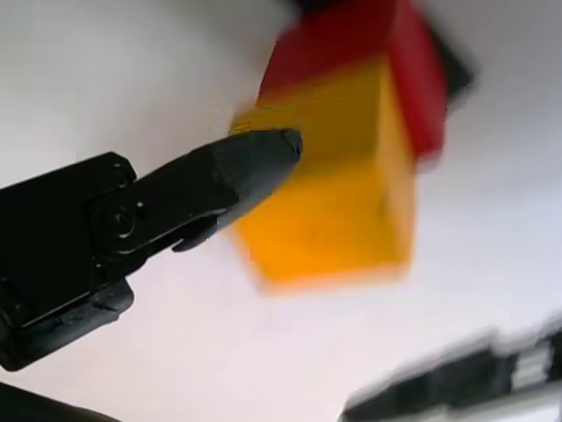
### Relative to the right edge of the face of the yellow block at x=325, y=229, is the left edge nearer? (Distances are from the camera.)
No.

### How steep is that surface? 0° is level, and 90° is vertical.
0°.

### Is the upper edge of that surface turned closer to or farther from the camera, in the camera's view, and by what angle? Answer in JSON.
{"direction": "closer", "degrees": 45}

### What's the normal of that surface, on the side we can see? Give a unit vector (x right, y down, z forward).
x=-0.16, y=0.67, z=-0.72

